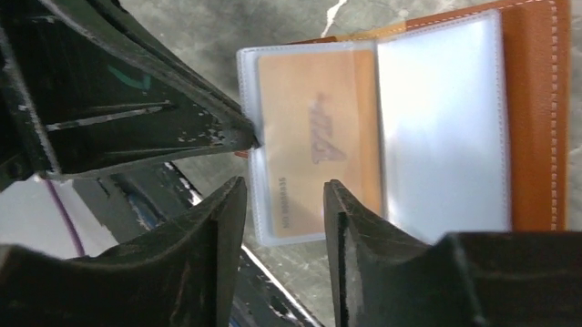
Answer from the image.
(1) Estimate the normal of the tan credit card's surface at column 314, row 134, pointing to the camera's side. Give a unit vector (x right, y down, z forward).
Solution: x=0.18, y=0.20, z=-0.96
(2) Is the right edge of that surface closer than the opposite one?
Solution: No.
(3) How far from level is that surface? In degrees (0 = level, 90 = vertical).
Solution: 46°.
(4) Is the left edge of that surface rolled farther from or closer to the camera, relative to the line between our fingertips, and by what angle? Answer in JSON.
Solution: {"direction": "closer", "degrees": 12}
